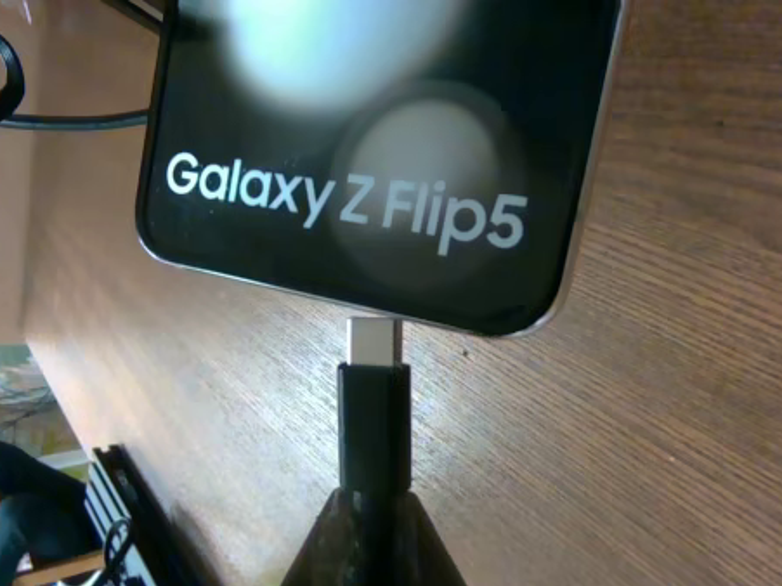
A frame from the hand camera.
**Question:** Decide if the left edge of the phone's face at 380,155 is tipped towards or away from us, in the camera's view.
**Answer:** away

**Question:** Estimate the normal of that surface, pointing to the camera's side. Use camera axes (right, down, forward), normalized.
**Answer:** (-0.35, 0.00, -0.94)

